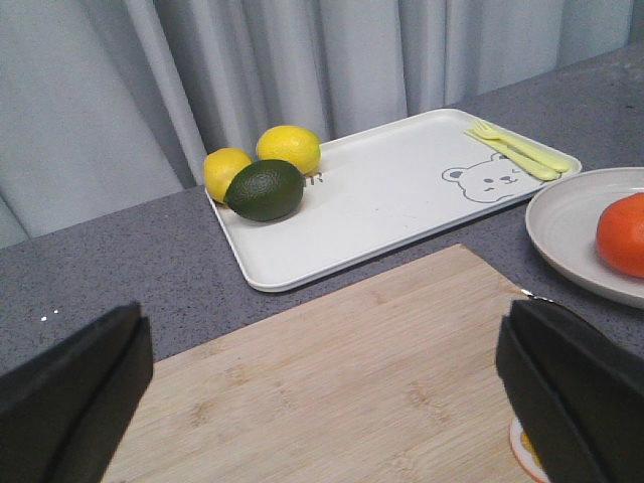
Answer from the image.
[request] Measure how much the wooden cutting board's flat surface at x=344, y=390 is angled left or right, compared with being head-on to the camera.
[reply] left by 8 deg
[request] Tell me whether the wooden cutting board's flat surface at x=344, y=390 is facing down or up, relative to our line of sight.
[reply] up
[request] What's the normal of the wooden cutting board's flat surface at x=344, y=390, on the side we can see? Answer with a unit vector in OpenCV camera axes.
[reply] (-0.14, -0.81, -0.57)
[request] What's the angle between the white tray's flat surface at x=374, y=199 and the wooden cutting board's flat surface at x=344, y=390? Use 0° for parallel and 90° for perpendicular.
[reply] 1 deg
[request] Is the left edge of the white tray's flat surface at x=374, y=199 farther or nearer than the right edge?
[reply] farther
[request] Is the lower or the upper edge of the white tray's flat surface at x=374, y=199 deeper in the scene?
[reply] the upper edge
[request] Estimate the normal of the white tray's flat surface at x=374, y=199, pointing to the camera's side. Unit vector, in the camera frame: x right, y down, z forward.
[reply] (-0.15, -0.82, -0.55)
